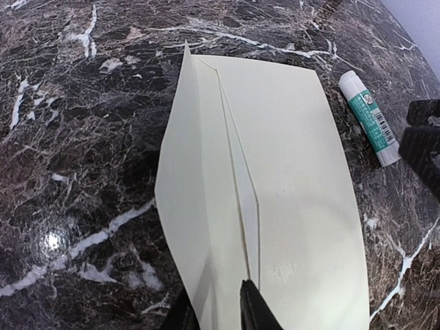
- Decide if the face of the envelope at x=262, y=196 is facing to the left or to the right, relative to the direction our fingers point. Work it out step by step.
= Normal (right, down, forward): [0.26, -0.32, -0.91]
Fingers: [-0.02, -0.40, 0.92]
Result: Right.
